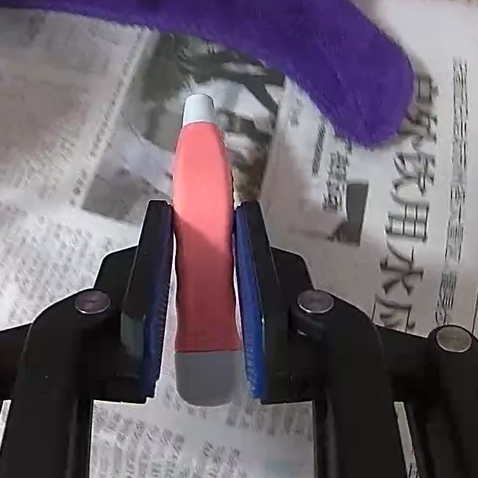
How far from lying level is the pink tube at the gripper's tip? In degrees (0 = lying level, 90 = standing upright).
3 deg
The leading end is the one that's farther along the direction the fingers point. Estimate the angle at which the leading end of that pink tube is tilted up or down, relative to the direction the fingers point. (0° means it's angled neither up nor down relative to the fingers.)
up by 46 deg
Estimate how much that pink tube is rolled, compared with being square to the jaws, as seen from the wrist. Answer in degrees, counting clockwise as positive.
-3
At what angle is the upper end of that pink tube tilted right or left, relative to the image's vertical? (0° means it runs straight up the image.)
left by 2 deg
